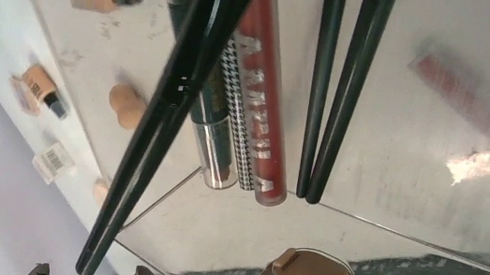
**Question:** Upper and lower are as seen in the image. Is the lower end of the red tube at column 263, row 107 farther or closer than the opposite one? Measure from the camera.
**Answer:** farther

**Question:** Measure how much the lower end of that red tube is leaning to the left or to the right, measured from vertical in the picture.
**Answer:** 6 degrees right

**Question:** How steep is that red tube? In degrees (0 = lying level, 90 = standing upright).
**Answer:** 2 degrees

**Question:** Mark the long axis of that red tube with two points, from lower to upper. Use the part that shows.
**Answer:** column 272, row 205 and column 252, row 0

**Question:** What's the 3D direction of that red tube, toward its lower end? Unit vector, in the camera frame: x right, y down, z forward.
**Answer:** x=0.14, y=0.85, z=0.50

